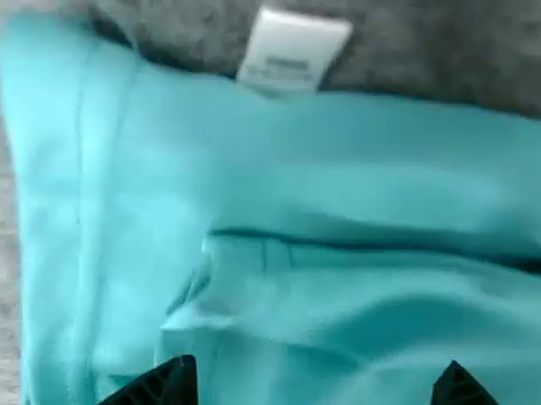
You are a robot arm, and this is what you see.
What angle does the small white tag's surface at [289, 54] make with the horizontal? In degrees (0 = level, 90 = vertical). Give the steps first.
Normal (right, down, forward): (0.03, 0.84, -0.54)
Up: (0.10, 0.69, -0.72)
Result: 14°
